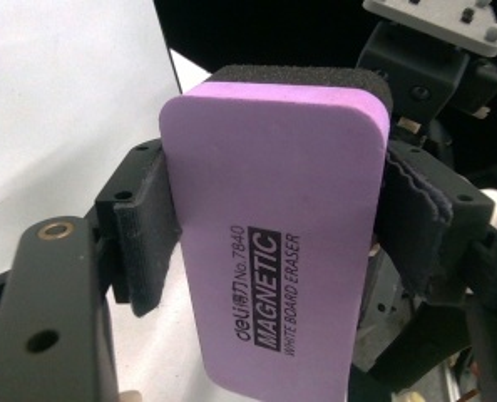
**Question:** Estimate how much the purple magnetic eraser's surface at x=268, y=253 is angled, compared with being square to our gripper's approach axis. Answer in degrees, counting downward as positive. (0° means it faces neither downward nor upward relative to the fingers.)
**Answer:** 9

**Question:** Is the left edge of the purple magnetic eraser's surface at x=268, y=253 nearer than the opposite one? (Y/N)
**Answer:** N

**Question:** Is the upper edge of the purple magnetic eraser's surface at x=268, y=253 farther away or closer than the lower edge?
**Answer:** Closer

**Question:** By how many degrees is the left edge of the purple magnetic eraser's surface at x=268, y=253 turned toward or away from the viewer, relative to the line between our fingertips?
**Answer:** Away from the viewer by 20°

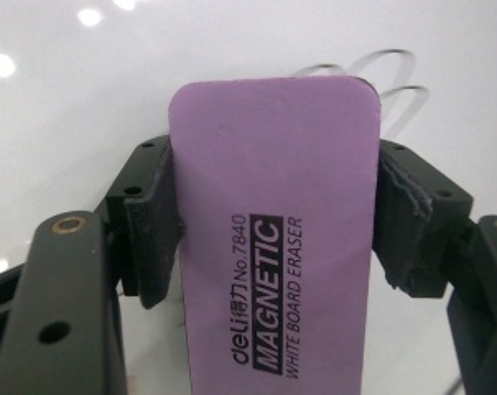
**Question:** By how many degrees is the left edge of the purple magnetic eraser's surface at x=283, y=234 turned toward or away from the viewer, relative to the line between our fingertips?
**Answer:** Away from the viewer by 11°

